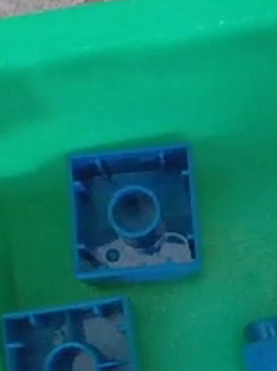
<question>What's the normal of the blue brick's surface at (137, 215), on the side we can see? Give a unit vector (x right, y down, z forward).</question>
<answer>(-0.13, -0.28, -0.95)</answer>
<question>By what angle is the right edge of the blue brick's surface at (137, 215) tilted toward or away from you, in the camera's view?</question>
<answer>Toward me by 8 deg.</answer>
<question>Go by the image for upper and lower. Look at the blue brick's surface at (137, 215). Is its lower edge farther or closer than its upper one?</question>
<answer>Closer.</answer>
